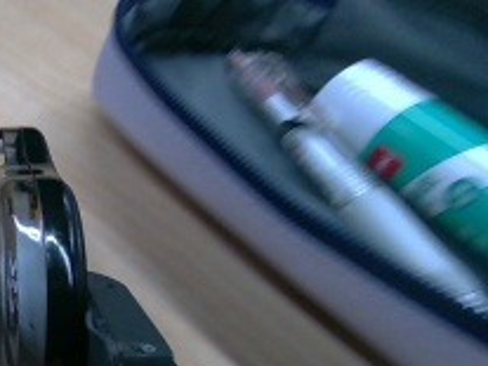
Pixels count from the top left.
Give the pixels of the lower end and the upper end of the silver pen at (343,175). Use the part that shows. (471,317) and (233,52)
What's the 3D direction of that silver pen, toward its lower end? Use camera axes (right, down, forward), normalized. x=0.41, y=0.63, z=-0.66
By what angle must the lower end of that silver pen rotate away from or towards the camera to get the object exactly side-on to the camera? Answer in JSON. {"turn": "away", "degrees": 40}
